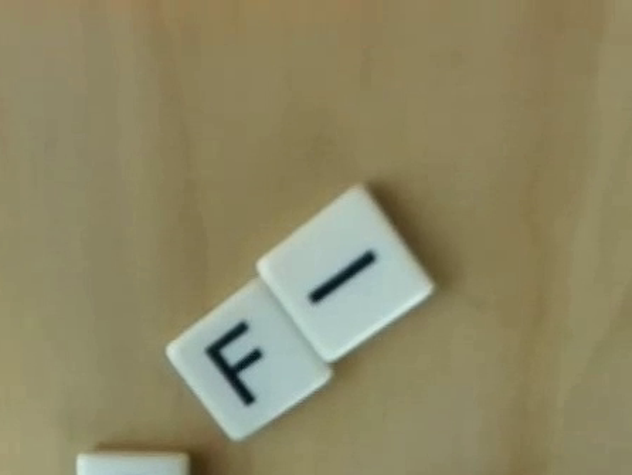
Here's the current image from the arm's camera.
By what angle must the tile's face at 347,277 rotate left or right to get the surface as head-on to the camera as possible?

turn it 2 degrees right

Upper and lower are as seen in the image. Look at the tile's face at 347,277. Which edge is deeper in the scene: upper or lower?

lower

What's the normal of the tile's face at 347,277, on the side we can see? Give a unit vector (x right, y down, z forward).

(-0.06, 0.12, -0.99)

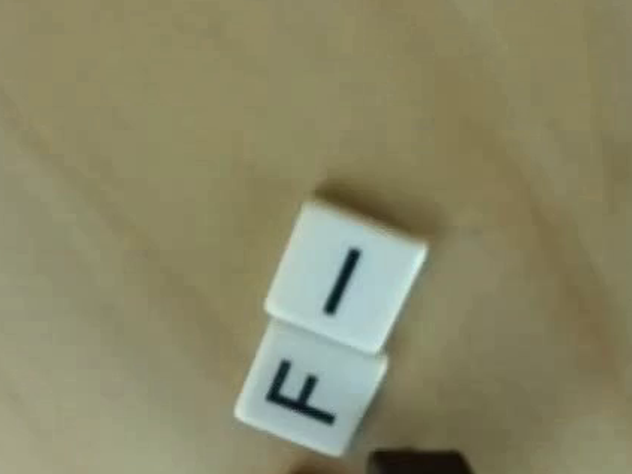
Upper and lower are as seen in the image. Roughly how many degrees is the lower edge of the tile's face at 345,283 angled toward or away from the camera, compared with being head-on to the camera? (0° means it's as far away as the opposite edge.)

21 degrees away

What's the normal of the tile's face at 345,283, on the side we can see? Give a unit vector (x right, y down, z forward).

(-0.09, 0.32, -0.94)

